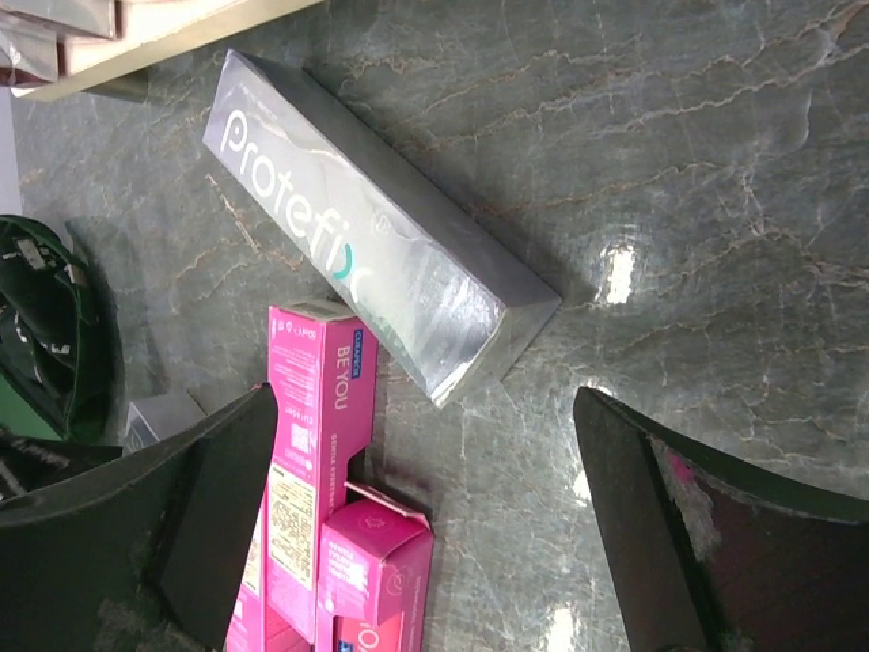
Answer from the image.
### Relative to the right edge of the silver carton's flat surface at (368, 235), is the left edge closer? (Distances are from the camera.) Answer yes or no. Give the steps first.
Normal (right, down, forward): x=-0.61, y=0.13, z=-0.78
Result: No.

